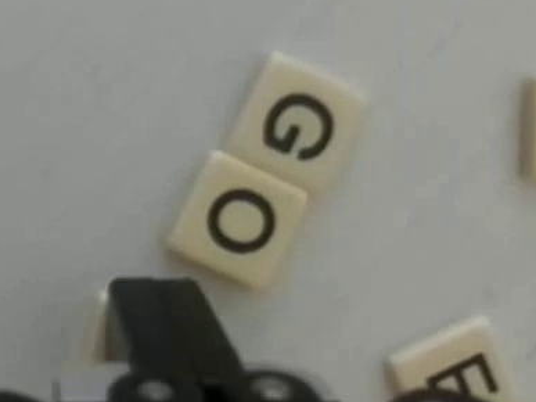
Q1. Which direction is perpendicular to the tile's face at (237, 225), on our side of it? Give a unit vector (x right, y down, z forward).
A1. [0.31, 0.13, -0.94]

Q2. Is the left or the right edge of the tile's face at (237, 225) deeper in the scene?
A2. the right edge

